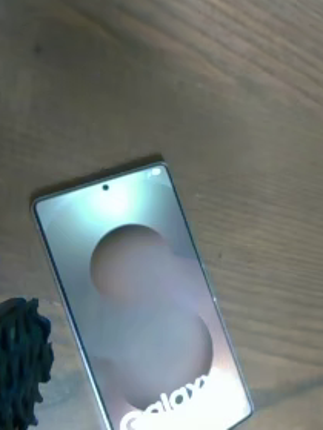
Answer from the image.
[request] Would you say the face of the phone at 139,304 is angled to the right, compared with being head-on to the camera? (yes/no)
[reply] yes
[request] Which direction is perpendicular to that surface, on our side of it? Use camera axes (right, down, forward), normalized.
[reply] x=0.28, y=-0.07, z=-0.96
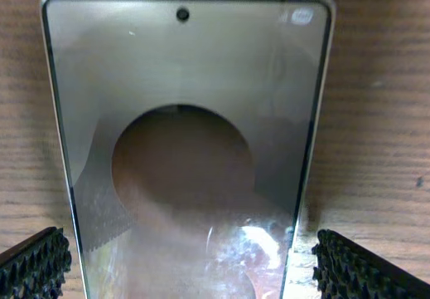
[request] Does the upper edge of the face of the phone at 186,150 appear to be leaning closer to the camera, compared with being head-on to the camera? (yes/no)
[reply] yes
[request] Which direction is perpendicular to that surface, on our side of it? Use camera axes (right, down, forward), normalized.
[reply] x=0.01, y=0.38, z=-0.92
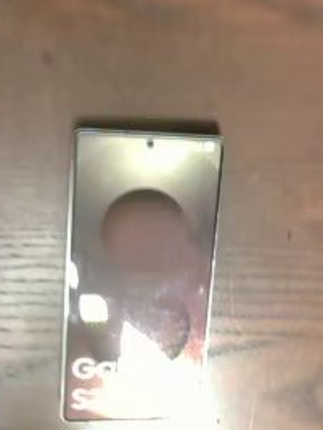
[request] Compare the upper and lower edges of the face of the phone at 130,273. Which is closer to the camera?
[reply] the upper edge
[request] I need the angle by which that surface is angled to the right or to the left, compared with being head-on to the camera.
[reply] 0 deg
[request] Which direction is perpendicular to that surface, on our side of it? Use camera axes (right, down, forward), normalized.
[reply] x=0.05, y=0.32, z=-0.95
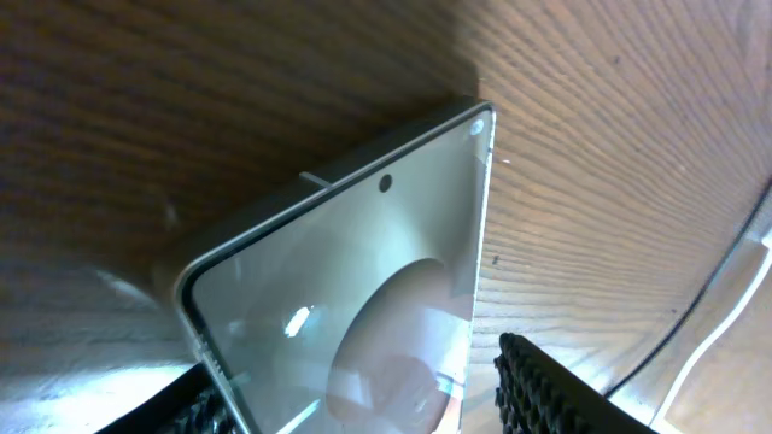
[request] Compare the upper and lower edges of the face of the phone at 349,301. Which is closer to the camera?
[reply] the upper edge
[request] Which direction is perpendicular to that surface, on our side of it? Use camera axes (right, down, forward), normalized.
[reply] x=0.65, y=0.37, z=-0.67
